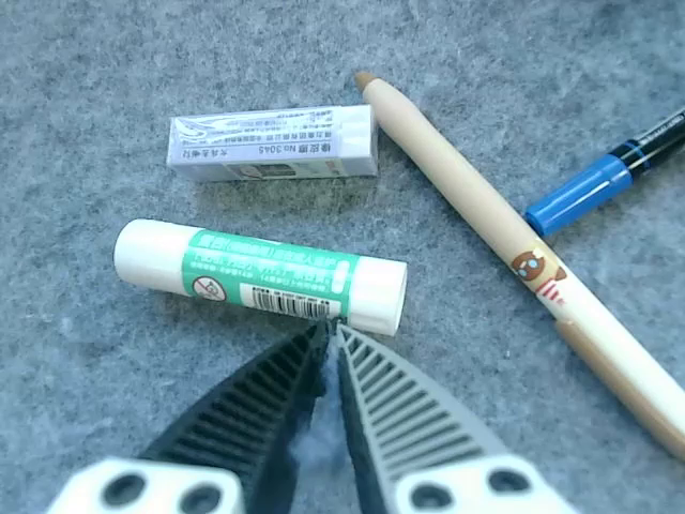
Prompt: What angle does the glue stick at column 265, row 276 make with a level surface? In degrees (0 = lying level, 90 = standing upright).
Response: 1 degree

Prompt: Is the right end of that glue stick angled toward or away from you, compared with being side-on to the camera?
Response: Toward

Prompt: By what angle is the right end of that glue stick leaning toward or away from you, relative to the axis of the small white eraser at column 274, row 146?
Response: 1 degree toward

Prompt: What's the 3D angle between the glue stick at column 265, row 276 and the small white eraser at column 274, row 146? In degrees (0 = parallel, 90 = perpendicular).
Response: 9 degrees

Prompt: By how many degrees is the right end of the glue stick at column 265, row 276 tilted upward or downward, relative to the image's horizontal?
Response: 10 degrees down

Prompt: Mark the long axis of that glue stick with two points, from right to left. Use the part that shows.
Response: column 403, row 302 and column 114, row 249

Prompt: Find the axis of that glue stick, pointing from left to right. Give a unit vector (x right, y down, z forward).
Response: x=0.96, y=0.16, z=-0.22

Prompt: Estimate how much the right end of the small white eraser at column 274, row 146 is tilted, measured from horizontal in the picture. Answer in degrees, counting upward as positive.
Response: 3

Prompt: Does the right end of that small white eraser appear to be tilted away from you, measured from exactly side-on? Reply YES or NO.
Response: NO

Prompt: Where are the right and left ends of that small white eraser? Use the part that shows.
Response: column 377, row 141 and column 165, row 150

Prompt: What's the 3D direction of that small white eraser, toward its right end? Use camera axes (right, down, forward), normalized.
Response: x=0.98, y=0.00, z=-0.19

